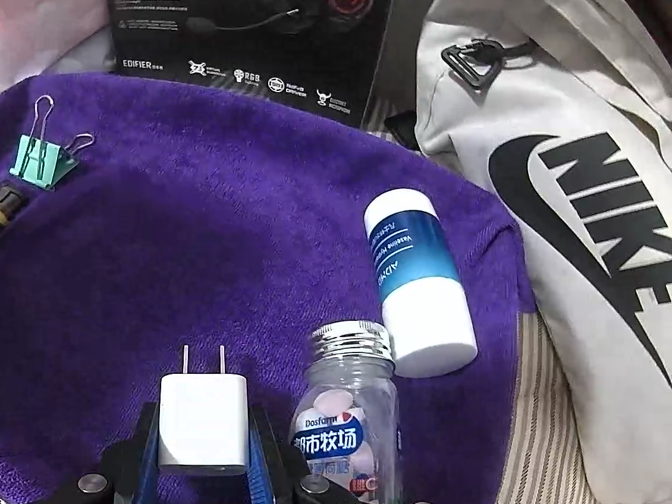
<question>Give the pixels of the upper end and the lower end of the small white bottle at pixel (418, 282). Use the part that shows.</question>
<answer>(387, 191) and (440, 374)</answer>
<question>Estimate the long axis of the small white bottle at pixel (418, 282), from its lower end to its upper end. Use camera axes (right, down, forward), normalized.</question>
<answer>x=-0.15, y=-0.79, z=0.60</answer>
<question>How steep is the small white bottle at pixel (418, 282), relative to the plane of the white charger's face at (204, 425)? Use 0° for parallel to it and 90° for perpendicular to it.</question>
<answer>2 degrees.</answer>
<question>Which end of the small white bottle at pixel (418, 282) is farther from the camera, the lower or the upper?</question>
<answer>The upper end.</answer>
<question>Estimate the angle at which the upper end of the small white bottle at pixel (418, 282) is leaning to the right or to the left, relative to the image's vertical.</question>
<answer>To the left by 16 degrees.</answer>
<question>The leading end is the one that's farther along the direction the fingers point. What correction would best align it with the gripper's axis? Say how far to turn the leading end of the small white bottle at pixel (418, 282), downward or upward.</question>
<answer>Turn it downward by 48 degrees.</answer>
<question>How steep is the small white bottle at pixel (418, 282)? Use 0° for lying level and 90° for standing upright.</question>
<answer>0 degrees.</answer>
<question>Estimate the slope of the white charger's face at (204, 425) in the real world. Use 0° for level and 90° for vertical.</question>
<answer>2 degrees.</answer>
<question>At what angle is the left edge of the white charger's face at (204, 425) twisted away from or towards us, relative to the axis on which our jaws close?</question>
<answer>Away from us by 2 degrees.</answer>
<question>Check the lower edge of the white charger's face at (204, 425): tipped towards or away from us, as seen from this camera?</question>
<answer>Towards us.</answer>
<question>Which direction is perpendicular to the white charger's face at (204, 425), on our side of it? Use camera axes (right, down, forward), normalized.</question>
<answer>x=0.26, y=-0.64, z=-0.72</answer>
